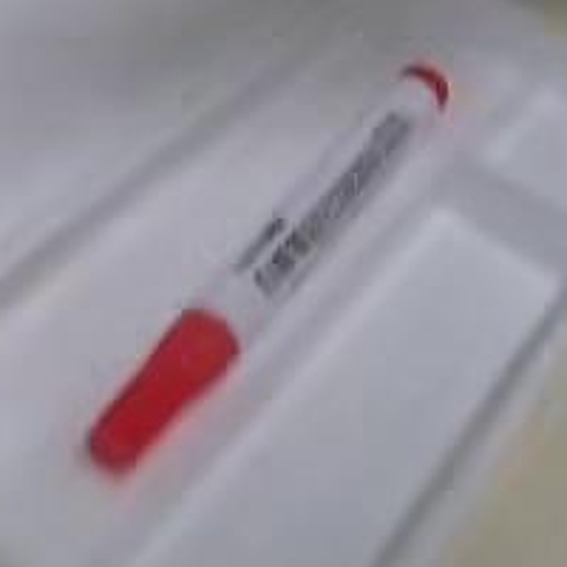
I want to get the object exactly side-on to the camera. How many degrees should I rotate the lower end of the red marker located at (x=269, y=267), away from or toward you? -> turn it 39 deg away from me
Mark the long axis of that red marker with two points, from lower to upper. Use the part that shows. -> (x=98, y=464) and (x=439, y=70)
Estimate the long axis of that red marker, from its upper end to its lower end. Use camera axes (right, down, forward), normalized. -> x=-0.52, y=0.61, z=-0.60
